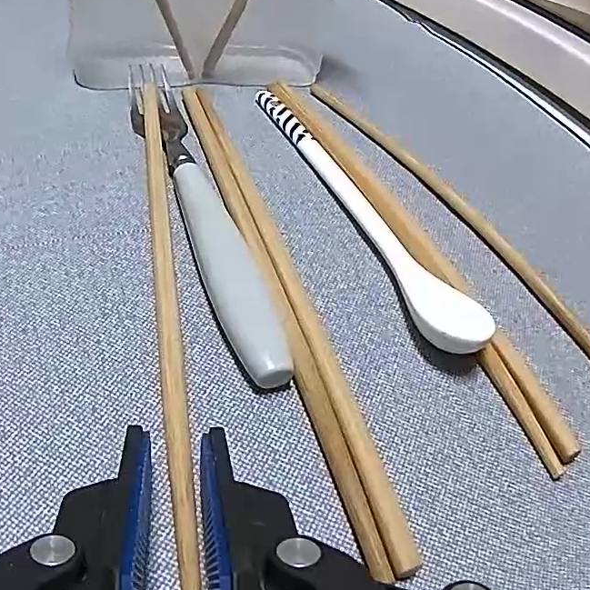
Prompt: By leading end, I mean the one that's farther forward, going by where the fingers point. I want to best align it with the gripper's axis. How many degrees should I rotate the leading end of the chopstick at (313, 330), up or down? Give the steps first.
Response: Ends: upper (198, 90); lower (410, 575)
Axis, lower to upper (right, down, forward): [-0.31, -0.69, 0.65]
Fingers: [-0.21, -0.25, 0.94]
Result: Turn it down by 30 degrees

